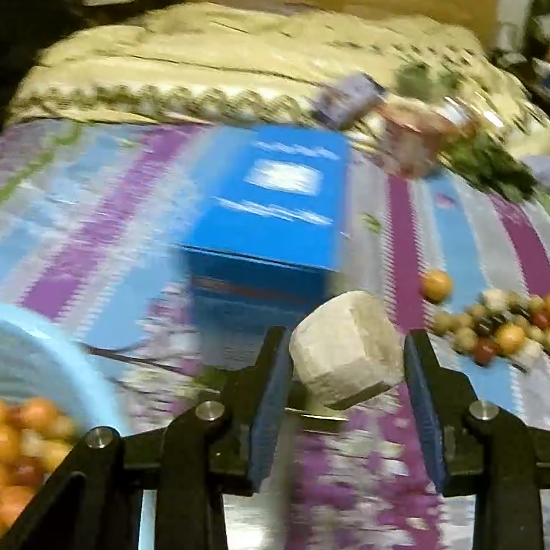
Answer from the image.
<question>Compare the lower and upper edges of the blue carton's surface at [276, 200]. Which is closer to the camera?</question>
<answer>The lower edge</answer>
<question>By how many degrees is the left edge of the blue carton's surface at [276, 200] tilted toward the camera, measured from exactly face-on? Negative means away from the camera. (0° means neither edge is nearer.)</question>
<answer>6</answer>
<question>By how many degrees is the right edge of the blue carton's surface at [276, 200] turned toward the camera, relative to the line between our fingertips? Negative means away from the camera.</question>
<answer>-9</answer>
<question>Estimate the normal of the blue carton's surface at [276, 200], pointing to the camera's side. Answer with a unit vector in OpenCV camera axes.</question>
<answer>(0.04, -0.73, -0.68)</answer>
